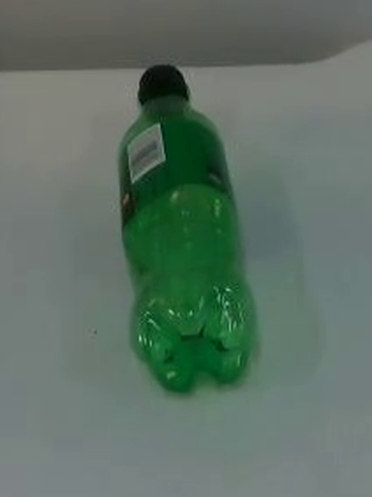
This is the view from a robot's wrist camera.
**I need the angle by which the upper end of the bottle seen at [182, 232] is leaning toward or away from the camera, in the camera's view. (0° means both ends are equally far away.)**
Away from the camera by 46°.

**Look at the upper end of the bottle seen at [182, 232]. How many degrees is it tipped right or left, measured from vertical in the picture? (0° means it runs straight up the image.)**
Left by 6°.

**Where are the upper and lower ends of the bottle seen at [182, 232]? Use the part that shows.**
[163, 65] and [199, 389]

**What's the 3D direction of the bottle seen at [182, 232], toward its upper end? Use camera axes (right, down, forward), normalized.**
[-0.08, -0.72, 0.69]

